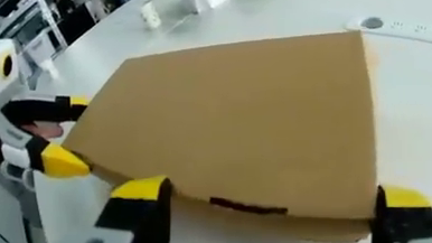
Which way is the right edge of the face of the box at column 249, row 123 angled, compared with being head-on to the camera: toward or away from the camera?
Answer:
Toward the camera.
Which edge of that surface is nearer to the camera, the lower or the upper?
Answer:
The lower edge.
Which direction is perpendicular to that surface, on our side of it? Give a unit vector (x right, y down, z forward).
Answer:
(-0.40, -0.62, -0.67)
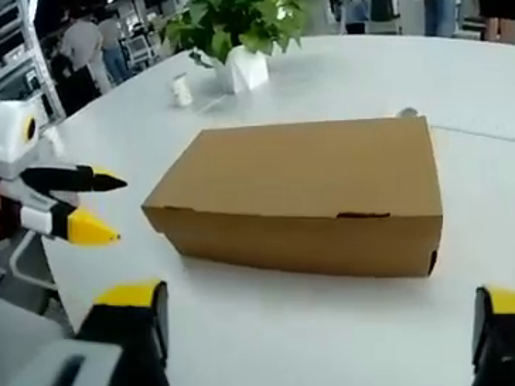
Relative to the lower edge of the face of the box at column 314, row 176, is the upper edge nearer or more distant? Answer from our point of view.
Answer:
More distant.
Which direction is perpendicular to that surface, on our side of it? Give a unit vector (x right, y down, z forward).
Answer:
(-0.30, -0.73, -0.61)
